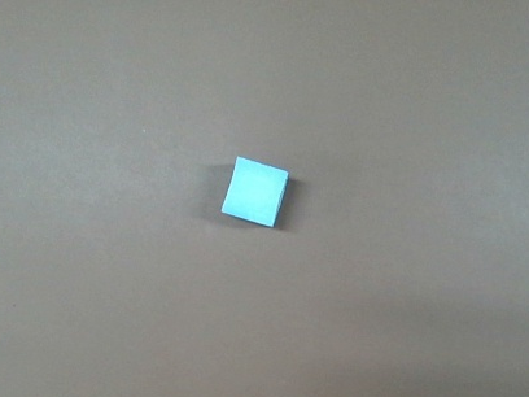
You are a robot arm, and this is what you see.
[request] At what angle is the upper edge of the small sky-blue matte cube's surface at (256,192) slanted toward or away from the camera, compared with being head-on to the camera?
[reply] away by 5 degrees
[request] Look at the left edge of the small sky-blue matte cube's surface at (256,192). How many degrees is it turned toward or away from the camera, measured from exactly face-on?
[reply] away by 3 degrees
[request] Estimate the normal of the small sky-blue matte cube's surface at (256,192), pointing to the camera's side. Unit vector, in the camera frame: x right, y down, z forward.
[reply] [-0.03, -0.07, -1.00]
